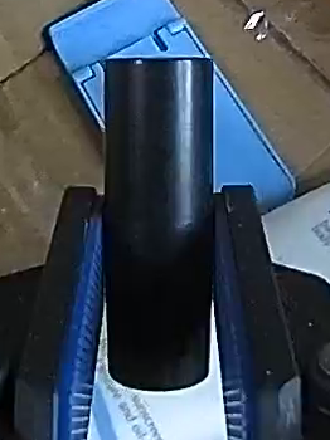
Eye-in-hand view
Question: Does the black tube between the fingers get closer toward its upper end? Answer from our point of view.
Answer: Yes.

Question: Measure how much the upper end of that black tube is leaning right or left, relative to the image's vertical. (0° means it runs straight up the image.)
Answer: Right by 1°.

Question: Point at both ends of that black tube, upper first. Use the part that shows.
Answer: <163, 56> and <158, 390>

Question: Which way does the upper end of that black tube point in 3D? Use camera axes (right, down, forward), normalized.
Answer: (0.01, -0.97, -0.25)

